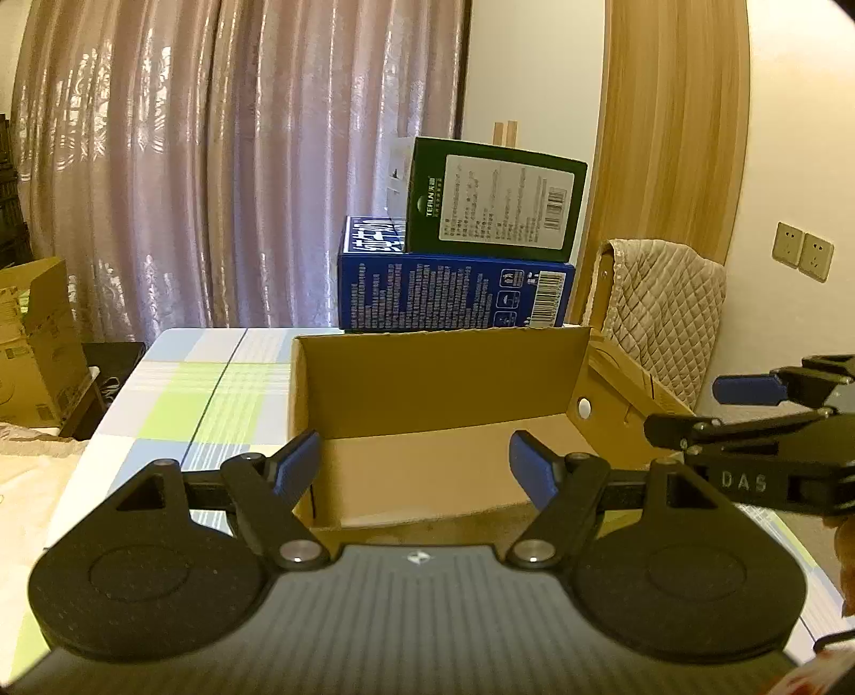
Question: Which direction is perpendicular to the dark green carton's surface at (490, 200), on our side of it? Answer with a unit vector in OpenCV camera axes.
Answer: (0.17, 0.49, -0.86)

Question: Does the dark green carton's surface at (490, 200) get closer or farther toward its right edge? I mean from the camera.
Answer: Farther.

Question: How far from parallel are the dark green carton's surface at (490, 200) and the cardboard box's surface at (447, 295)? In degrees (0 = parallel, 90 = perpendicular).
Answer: 1 deg.

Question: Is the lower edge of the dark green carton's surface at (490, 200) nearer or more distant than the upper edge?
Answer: More distant.

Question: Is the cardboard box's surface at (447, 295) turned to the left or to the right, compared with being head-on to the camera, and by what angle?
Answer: 14 deg right.

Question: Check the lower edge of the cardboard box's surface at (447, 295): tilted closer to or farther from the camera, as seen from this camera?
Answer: Farther.

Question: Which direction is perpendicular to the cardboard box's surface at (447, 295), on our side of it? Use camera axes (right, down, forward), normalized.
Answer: (0.17, 0.48, -0.86)

